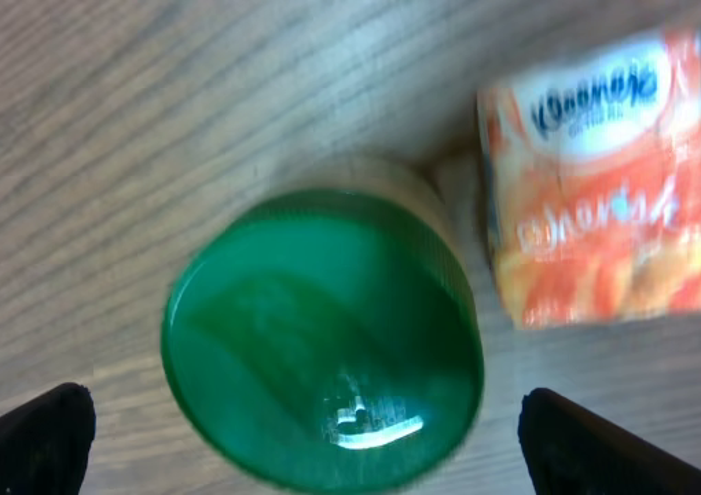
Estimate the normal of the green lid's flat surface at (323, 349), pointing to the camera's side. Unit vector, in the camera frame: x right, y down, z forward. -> (-0.12, 0.27, -0.96)
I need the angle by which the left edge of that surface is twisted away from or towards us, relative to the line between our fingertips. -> Away by 11 degrees.
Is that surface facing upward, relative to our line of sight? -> No.
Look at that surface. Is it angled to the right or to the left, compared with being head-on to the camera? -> Left.
